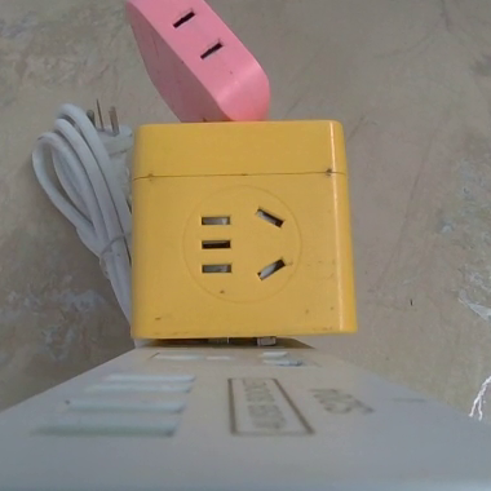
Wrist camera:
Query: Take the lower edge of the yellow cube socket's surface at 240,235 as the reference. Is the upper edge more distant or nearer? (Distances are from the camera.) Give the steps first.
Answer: Normal (right, down, forward): [0.03, -0.17, -0.99]
Result: More distant.
